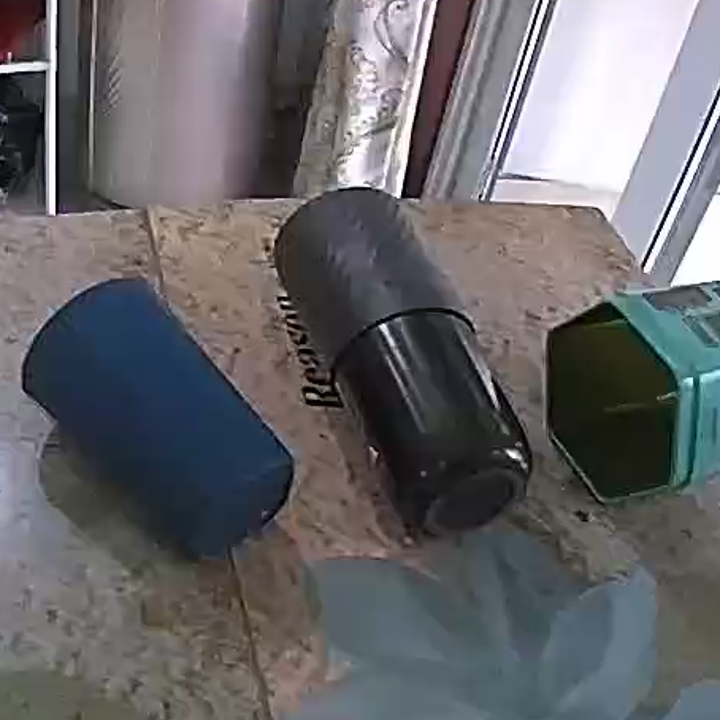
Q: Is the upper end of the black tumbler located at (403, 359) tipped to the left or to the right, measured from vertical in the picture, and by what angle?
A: 26 deg left.
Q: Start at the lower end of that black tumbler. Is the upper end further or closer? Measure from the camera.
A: Further.
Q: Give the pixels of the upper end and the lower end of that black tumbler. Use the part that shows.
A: (320, 196) and (480, 525)
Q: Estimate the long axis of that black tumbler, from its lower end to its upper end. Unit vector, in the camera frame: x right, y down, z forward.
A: x=-0.35, y=-0.77, z=0.54
